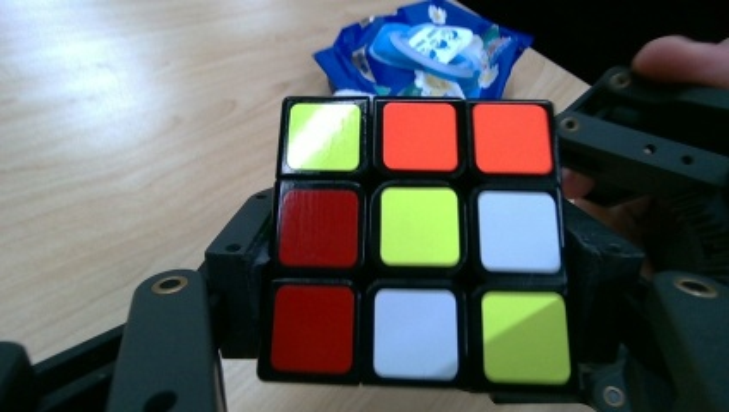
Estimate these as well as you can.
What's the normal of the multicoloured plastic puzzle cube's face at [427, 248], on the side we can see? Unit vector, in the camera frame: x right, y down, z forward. (-0.07, -0.24, -0.97)
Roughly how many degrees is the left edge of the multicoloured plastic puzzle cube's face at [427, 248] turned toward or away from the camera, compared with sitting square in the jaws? 4° away
